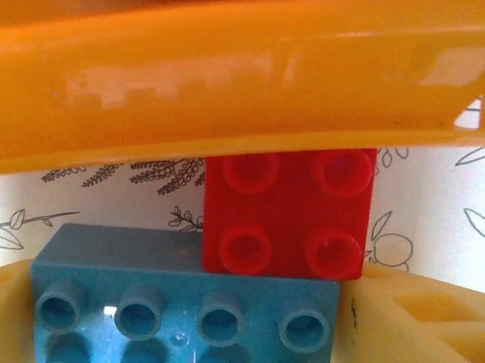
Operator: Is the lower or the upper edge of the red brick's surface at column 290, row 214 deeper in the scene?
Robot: The lower edge.
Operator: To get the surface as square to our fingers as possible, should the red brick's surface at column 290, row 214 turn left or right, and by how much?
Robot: Turn it 7° right.
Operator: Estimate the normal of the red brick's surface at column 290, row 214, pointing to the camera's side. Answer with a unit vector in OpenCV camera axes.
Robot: [0.05, 0.33, -0.94]
